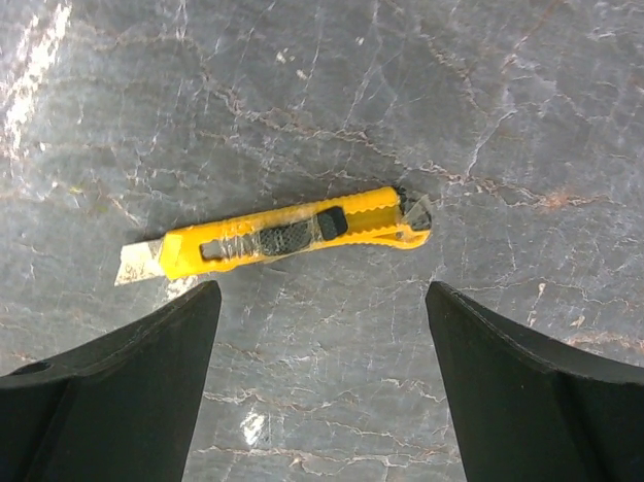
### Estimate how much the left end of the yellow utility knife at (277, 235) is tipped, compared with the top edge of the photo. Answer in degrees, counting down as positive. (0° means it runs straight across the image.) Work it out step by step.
Ends: left (111, 266); right (429, 207)
Result: 10

